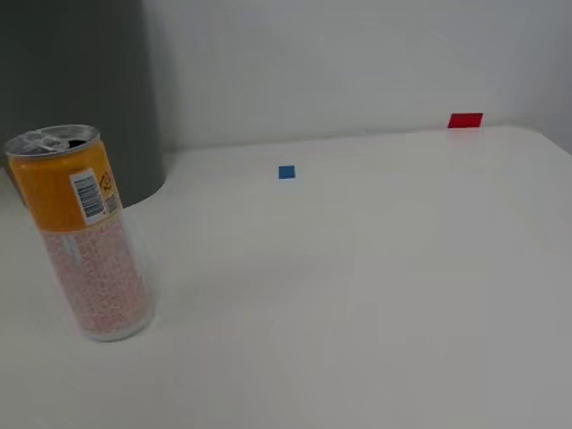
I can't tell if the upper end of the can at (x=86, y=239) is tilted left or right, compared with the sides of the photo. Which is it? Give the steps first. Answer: Ends: upper (x=44, y=128); lower (x=124, y=338)
Result: left
